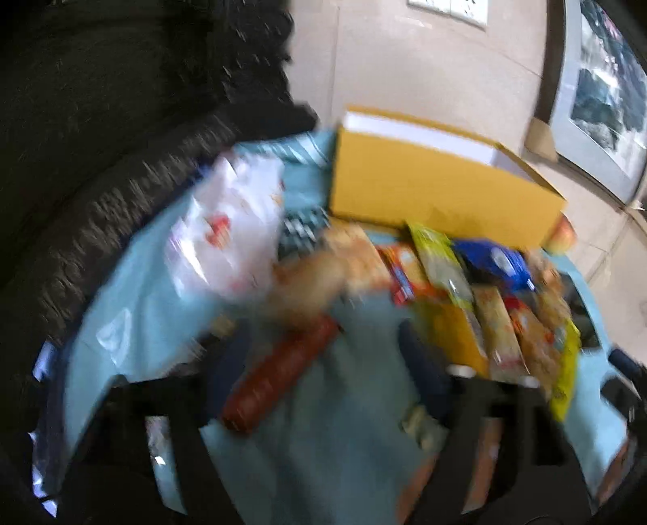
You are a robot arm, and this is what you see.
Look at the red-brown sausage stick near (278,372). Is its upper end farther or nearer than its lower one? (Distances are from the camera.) Farther.
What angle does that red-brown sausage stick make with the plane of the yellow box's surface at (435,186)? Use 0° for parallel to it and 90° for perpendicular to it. 63°.
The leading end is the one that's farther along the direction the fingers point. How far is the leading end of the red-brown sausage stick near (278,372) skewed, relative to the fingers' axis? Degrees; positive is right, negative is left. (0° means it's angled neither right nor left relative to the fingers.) 41
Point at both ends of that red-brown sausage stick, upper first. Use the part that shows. (330,315) and (226,426)
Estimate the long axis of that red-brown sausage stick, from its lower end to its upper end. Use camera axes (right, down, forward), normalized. [0.59, -0.57, 0.57]
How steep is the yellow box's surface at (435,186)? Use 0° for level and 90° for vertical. 90°.
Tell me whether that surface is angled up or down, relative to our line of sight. Down.
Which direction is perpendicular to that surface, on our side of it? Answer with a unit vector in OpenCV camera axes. [-0.15, 0.70, -0.70]
